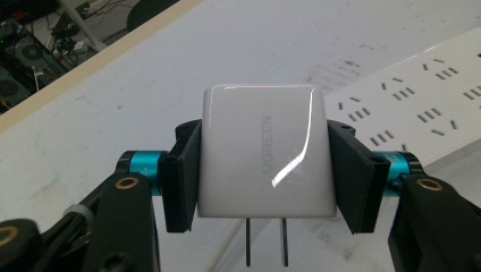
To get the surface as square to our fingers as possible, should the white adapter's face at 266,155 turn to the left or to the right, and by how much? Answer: Turn it to the right by 4 degrees
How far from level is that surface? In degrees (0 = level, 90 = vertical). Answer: 24 degrees
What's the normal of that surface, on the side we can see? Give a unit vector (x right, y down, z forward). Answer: x=-0.06, y=-0.18, z=-0.98
